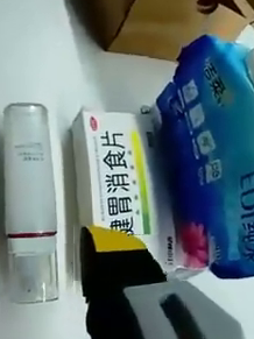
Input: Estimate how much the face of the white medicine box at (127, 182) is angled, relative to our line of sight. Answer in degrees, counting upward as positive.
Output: 13
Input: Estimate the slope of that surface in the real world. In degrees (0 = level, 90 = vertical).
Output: 1°
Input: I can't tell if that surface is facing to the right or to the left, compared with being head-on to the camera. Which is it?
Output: to the right
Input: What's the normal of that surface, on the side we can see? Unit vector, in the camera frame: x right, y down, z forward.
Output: (0.48, -0.25, -0.84)
